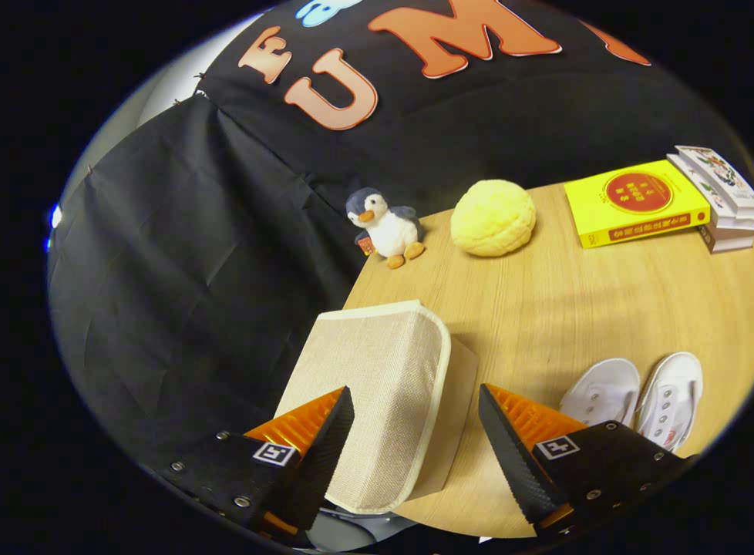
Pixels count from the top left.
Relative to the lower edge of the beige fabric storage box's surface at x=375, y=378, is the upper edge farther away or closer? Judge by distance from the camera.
farther away
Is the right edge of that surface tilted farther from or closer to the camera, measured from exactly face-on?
closer to the camera
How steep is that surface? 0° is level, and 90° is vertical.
2 degrees
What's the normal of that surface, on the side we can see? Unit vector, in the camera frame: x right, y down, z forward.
[-0.63, -0.56, -0.54]
